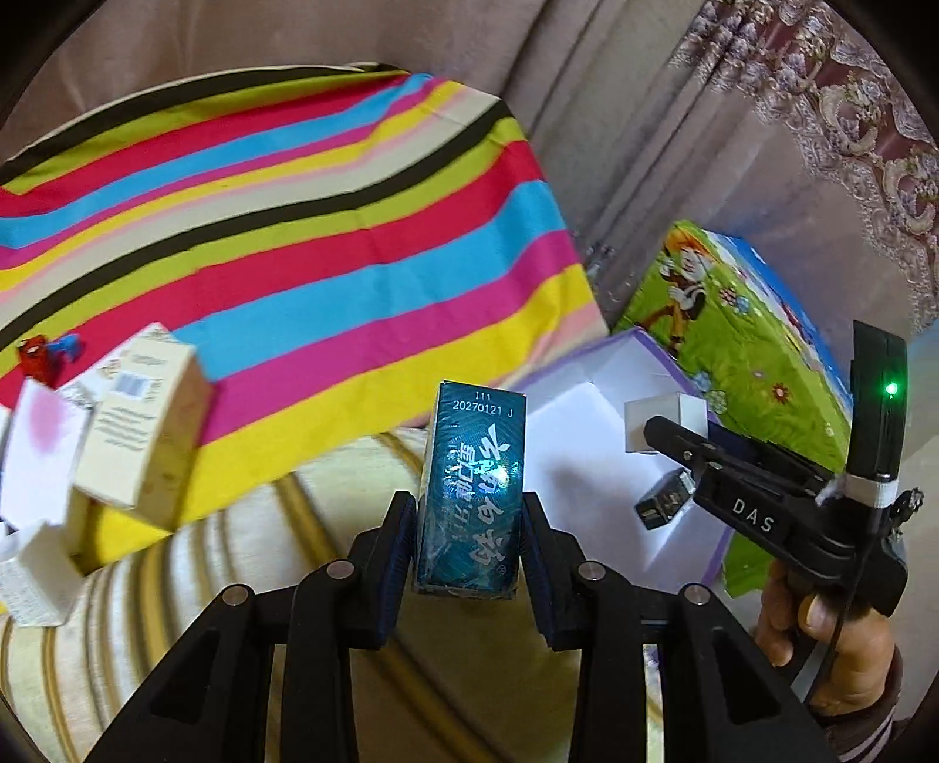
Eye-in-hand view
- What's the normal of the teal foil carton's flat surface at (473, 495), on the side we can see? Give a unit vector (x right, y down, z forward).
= (0.15, -0.43, -0.89)
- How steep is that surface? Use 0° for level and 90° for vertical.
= 14 deg.
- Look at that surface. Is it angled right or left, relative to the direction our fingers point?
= Right.
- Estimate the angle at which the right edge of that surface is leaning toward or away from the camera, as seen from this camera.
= Away from the camera by 9 deg.
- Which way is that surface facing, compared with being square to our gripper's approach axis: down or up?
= Up.
